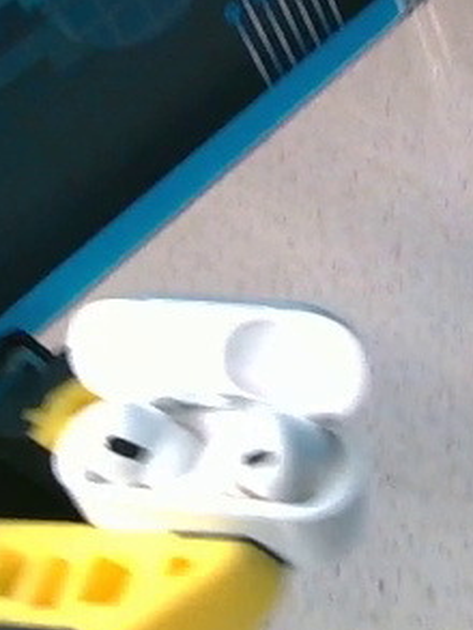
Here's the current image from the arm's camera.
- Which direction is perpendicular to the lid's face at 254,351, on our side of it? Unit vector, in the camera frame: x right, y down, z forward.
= [-0.28, 0.18, -0.94]
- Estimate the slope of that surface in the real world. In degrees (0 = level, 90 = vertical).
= 50 degrees.
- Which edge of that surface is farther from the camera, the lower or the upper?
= Lower.
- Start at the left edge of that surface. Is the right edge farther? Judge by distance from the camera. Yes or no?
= No.
